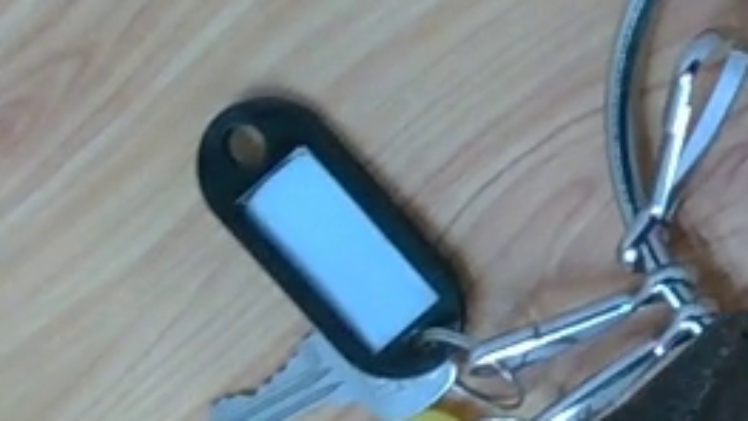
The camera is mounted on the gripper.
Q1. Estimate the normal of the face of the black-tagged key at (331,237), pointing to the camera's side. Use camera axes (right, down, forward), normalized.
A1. [-0.48, 0.22, -0.85]

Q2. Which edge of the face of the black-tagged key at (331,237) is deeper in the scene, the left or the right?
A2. Left.

